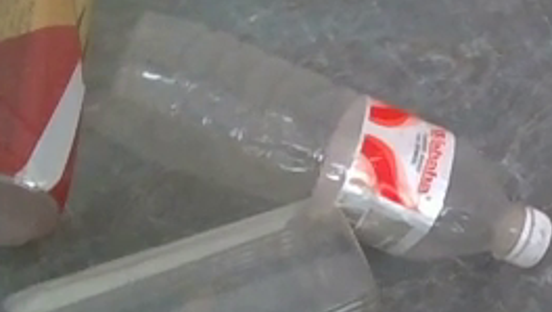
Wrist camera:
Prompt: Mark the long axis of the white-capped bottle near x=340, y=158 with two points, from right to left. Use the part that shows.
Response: x=548, y=245 and x=110, y=62

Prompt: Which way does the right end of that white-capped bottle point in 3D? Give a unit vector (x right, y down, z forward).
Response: (0.91, 0.38, 0.16)

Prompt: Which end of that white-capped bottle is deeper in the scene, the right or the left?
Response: right

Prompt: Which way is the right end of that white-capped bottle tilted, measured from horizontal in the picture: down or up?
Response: down

